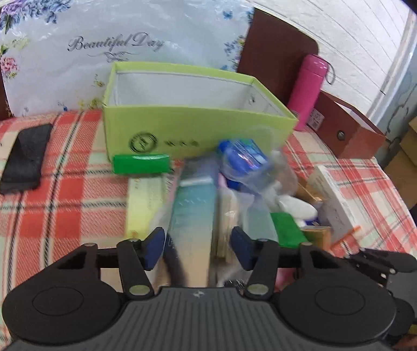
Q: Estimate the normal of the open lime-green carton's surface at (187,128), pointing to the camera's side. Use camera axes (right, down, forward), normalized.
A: [0.27, 0.77, -0.57]
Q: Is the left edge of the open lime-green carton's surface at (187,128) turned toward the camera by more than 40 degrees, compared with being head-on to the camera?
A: No.
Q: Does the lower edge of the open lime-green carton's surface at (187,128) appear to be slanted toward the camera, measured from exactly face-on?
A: No.
